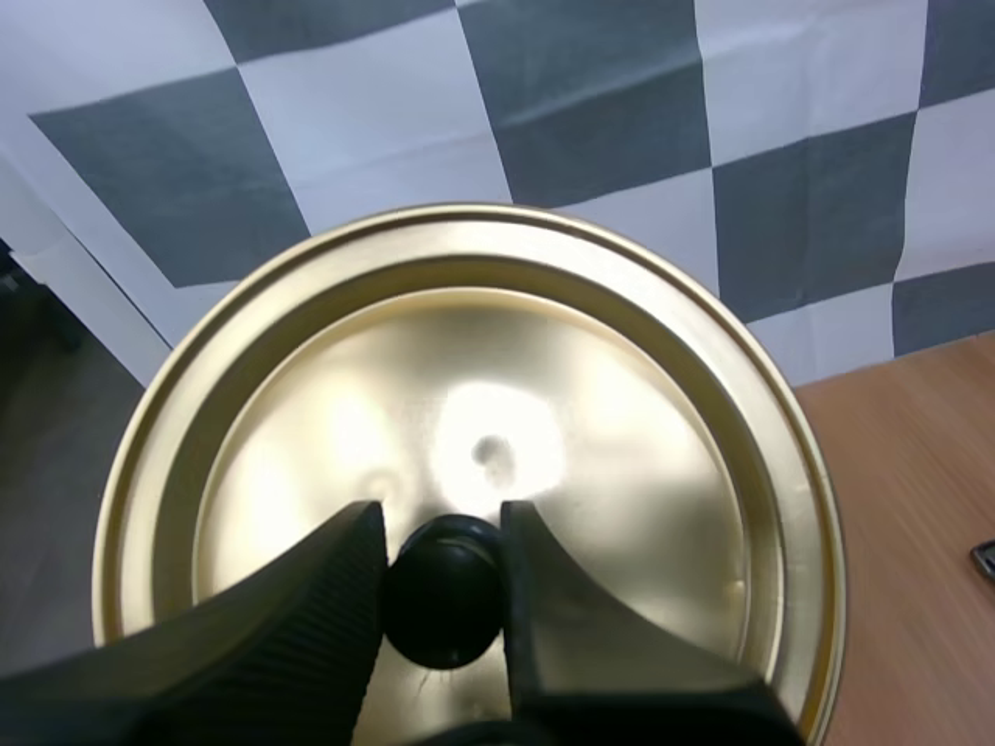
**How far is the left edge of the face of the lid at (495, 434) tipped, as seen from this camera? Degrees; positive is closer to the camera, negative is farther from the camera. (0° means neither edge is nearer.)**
-6

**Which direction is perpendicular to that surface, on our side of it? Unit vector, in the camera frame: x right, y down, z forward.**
(-0.10, -0.09, -0.99)

